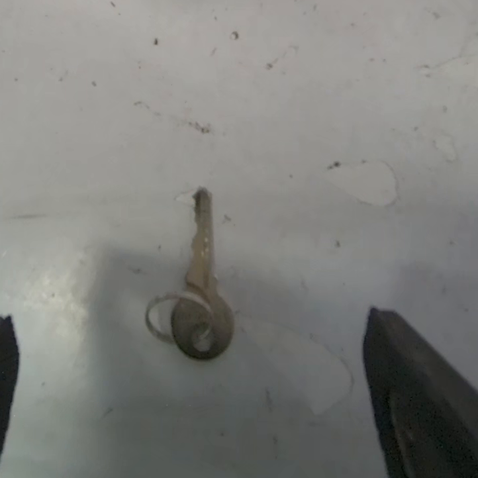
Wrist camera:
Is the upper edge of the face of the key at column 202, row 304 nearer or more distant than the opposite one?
Nearer.

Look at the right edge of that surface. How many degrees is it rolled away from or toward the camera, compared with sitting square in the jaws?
Toward the camera by 7 degrees.

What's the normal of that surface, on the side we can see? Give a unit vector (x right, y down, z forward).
(-0.01, 0.10, -1.00)

